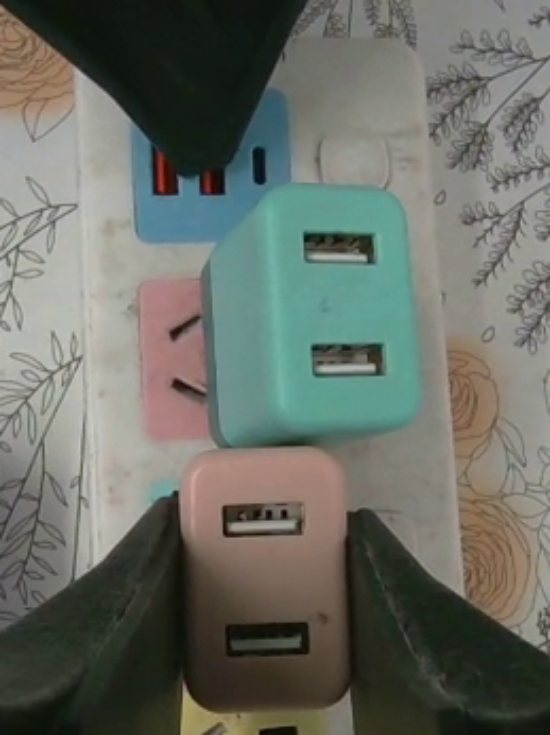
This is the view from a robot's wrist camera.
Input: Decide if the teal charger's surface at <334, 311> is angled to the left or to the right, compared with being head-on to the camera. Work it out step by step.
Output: Normal (right, down, forward): x=0.14, y=-0.17, z=-0.98
Result: Right.
